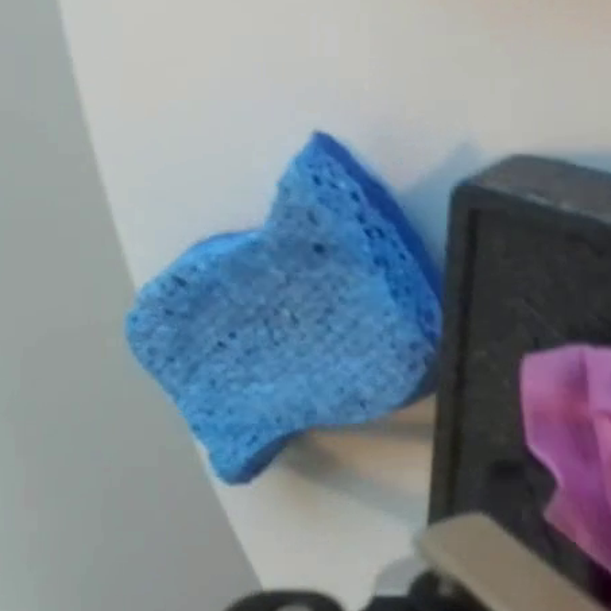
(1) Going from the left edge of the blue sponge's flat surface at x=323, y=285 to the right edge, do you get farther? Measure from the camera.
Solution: No.
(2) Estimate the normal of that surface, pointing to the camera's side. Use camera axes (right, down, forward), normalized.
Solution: (-0.69, 0.32, -0.65)
